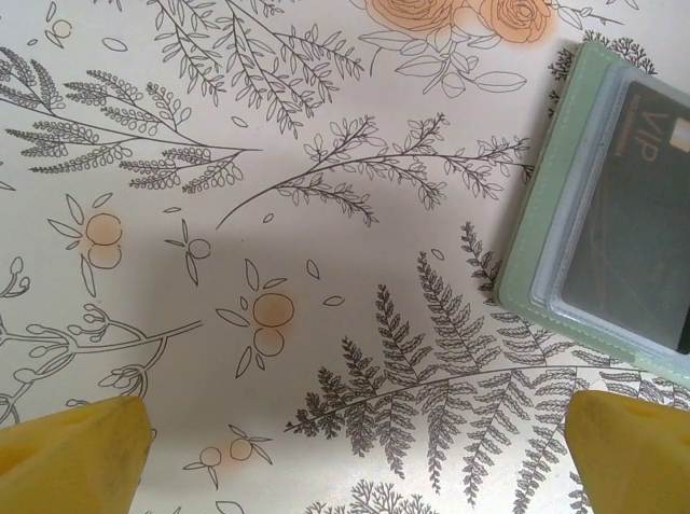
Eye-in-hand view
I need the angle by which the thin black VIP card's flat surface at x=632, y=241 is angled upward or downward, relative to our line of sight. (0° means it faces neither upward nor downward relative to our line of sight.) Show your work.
Normal (right, down, forward): [0.11, -0.07, -0.99]
Result: 8 deg upward.
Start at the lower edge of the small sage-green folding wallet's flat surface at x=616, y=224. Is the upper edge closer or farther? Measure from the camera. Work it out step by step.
Normal (right, down, forward): [0.08, -0.08, -0.99]
Result: Farther.
